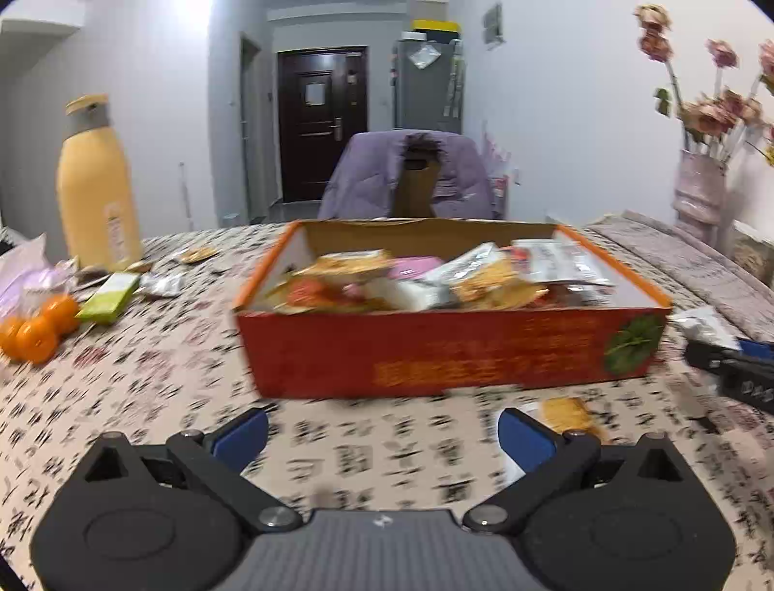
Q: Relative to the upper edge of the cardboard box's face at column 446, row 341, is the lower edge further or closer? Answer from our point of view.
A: Further
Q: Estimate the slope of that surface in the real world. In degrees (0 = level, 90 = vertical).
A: 87°
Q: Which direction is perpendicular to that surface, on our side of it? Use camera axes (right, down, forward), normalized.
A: x=0.05, y=0.49, z=-0.87
